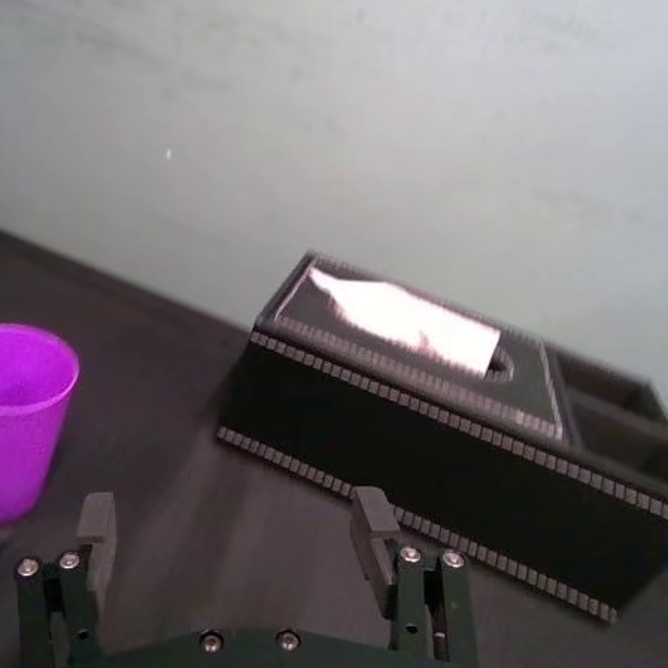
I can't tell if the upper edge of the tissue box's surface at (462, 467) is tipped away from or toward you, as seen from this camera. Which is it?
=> Toward
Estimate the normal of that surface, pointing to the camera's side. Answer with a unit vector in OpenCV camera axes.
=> [-0.19, 0.43, -0.88]
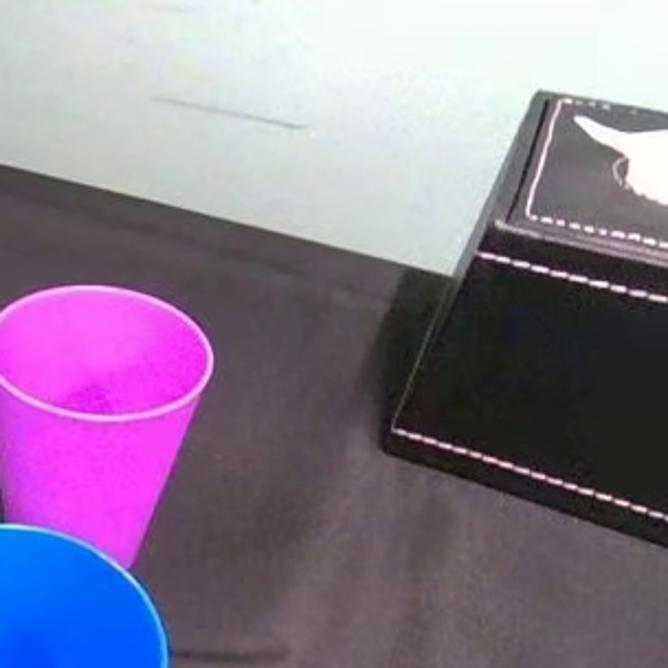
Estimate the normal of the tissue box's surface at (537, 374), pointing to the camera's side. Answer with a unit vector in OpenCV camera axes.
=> [-0.22, 0.49, -0.85]
